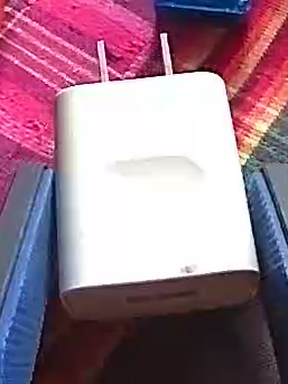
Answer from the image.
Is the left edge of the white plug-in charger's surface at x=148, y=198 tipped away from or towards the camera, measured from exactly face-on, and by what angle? Away from the camera by 4°.
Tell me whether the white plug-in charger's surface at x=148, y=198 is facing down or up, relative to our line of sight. Up.
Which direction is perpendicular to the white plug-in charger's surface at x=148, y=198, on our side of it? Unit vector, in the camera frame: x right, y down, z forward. [-0.06, -0.47, -0.88]
